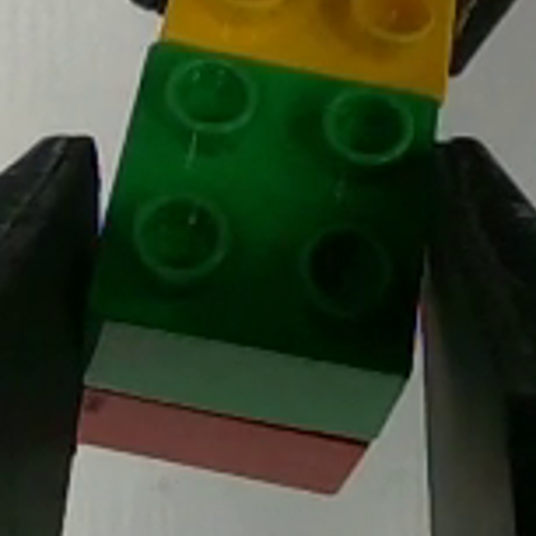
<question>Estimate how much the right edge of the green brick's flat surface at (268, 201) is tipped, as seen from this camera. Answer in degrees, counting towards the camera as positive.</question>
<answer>-8</answer>
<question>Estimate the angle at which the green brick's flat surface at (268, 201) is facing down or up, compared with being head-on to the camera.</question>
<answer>20° up</answer>
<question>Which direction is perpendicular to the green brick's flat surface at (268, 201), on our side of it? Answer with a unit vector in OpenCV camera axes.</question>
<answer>[0.13, -0.29, -0.95]</answer>
